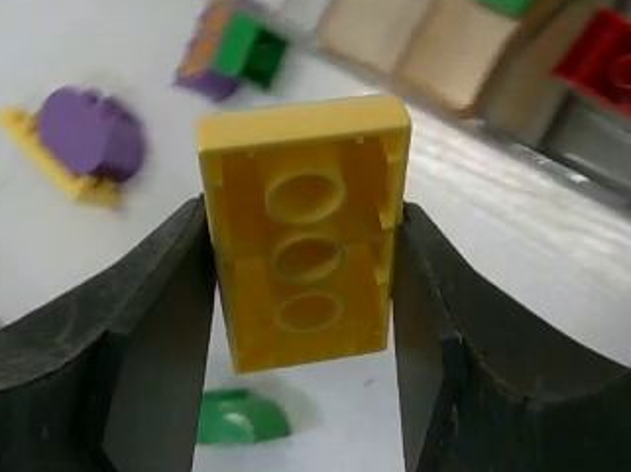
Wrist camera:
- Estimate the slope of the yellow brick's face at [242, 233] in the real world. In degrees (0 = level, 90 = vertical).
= 68 degrees
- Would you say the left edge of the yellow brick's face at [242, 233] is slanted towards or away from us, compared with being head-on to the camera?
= towards us
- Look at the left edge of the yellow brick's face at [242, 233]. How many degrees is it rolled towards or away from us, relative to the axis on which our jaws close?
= towards us by 13 degrees
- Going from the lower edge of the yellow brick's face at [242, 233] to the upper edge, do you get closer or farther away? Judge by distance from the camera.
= closer
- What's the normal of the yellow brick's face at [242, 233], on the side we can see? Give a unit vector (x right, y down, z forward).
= (0.20, 0.75, -0.63)
